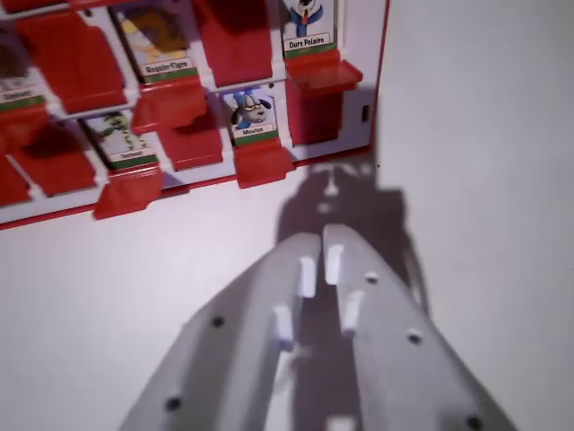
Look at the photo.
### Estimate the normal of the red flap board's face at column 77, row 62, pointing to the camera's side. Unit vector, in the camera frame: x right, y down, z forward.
(0.24, 0.68, -0.69)

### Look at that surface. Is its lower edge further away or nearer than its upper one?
Further away

